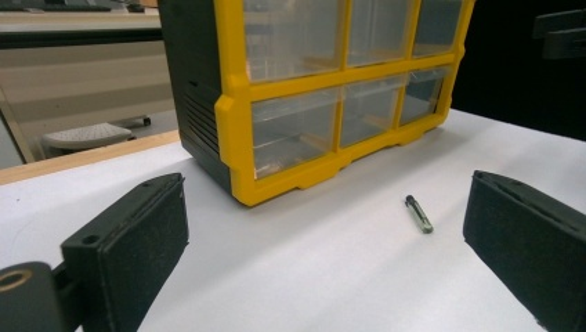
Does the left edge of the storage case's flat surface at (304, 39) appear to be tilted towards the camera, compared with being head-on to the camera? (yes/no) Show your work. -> Normal (right, down, forward): (0.63, 0.39, -0.67)
Result: yes
